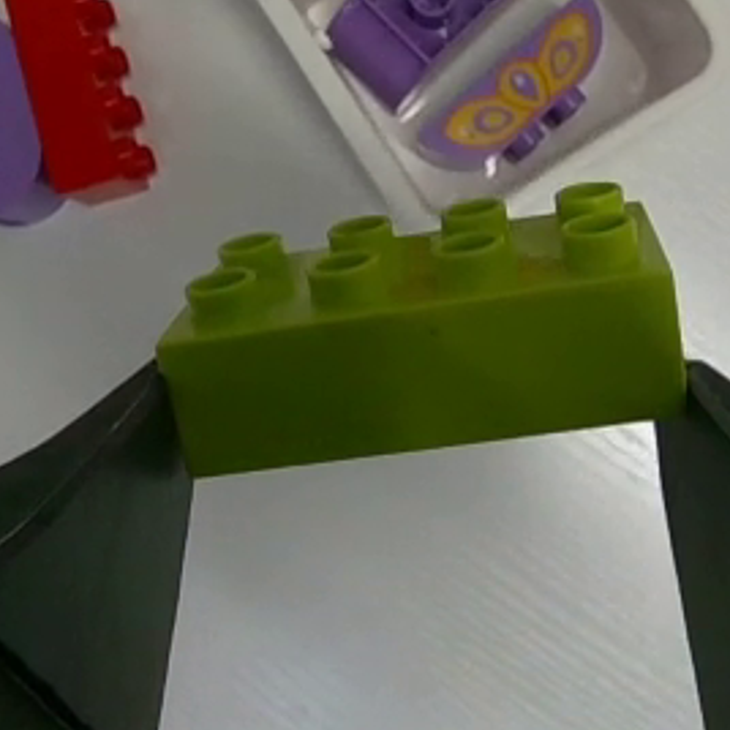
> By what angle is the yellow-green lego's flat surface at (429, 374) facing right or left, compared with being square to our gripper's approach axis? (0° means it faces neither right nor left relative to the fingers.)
3 degrees left
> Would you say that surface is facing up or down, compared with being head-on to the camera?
Down
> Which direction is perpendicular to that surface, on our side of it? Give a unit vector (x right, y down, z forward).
(-0.11, 0.41, -0.91)
